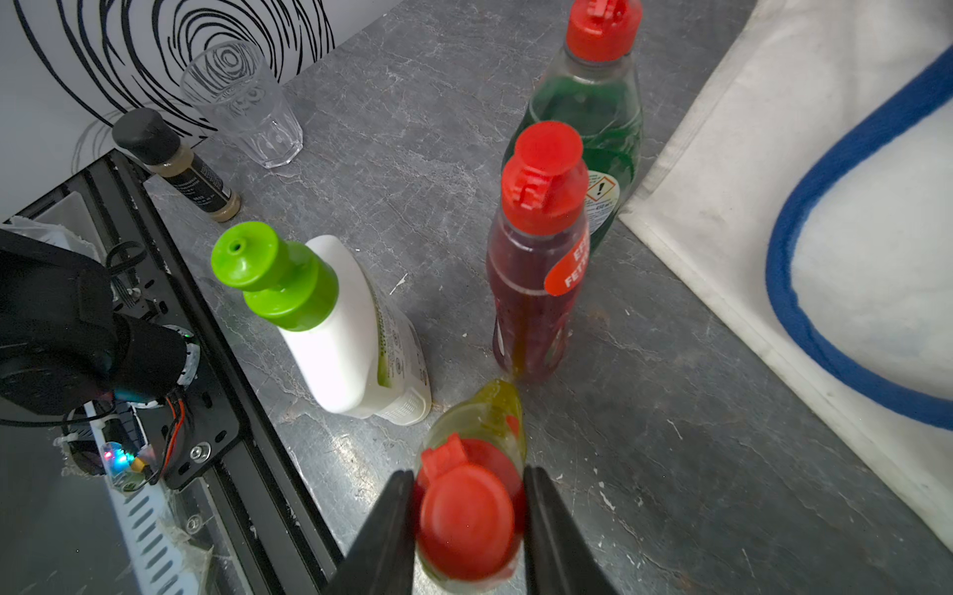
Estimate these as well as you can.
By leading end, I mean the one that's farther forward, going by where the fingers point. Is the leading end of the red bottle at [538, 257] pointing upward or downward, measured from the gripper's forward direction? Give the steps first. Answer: Ends: lower [526, 381]; upper [551, 121]
Axis, upper to lower (right, down, forward): [0.06, 0.66, 0.75]
Fingers: [-0.02, -0.45, 0.89]
Result: downward
